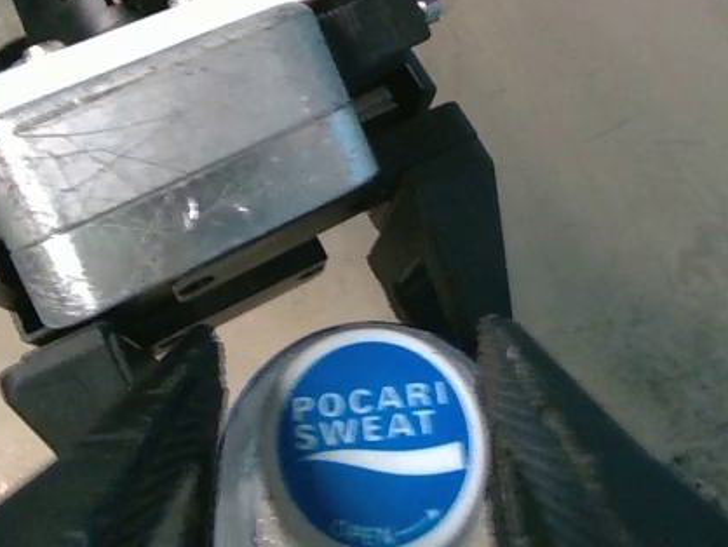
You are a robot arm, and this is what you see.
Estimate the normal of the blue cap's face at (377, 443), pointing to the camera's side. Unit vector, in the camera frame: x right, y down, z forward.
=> (-0.02, -0.48, -0.88)
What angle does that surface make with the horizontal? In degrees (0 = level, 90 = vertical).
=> 8 deg
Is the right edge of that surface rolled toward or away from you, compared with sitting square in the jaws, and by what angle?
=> 2 deg toward me
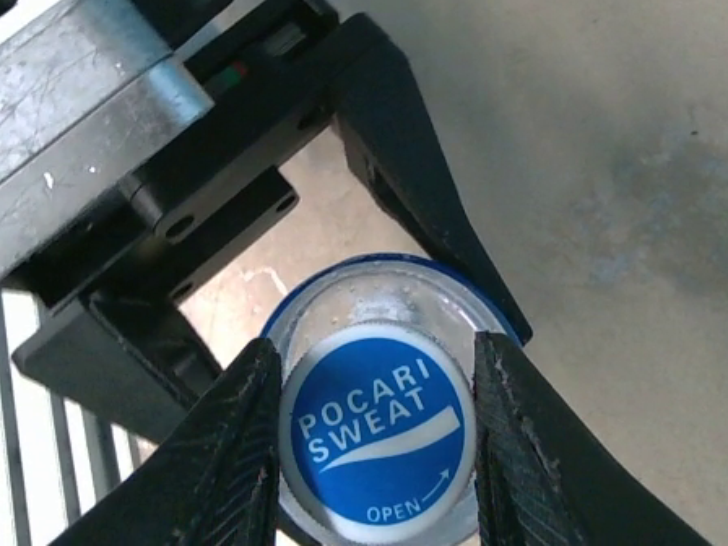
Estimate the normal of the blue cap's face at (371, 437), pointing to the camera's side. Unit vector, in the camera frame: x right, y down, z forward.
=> (-0.05, -0.08, -1.00)
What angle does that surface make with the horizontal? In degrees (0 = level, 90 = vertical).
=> 11 deg
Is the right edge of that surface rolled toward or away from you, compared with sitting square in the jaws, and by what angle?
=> 1 deg toward me
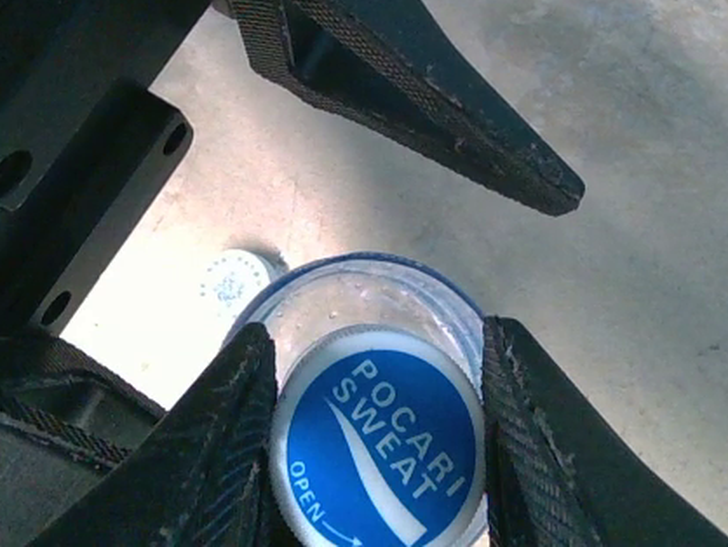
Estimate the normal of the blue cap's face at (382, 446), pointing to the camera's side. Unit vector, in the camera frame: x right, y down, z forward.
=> (0.07, -0.13, -0.99)
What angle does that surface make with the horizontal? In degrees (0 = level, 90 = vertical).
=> 11 deg
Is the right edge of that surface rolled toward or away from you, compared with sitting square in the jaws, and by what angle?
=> 6 deg away from me
